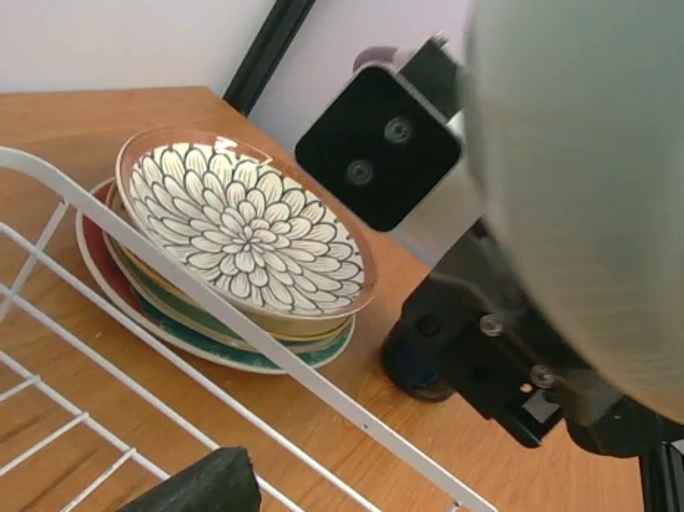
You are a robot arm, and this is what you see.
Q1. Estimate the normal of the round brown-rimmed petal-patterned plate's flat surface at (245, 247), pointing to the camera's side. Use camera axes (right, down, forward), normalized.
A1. [0.51, -0.70, -0.50]

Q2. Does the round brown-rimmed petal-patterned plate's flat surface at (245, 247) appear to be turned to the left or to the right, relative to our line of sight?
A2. to the right

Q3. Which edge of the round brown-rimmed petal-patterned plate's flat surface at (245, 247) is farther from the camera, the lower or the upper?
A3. the upper edge

